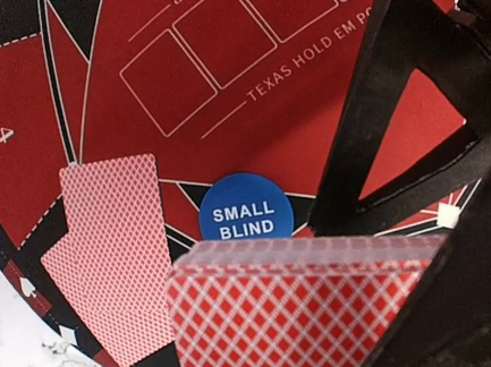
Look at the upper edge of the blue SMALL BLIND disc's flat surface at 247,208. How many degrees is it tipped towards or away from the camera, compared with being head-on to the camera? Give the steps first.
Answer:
Normal (right, down, forward): x=-0.16, y=0.11, z=-0.98
Result: Towards by 10°
